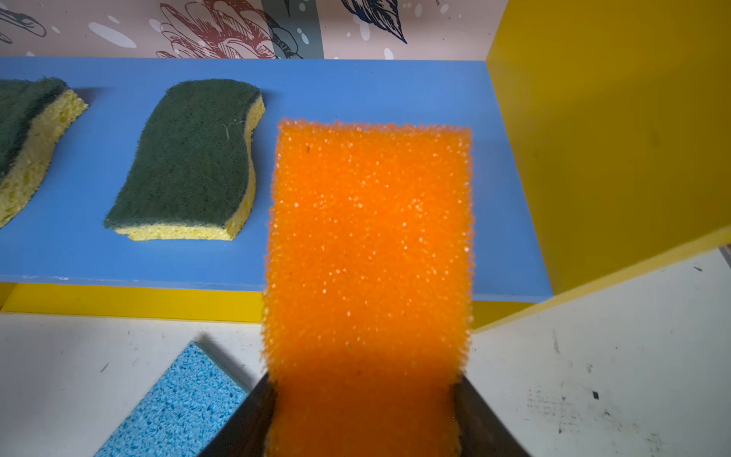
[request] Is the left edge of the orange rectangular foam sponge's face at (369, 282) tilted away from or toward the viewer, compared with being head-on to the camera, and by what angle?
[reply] 5 degrees toward
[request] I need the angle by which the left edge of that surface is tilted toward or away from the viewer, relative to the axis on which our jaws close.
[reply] 4 degrees toward
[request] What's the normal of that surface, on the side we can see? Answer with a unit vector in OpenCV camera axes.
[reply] x=0.08, y=-0.11, z=-0.99
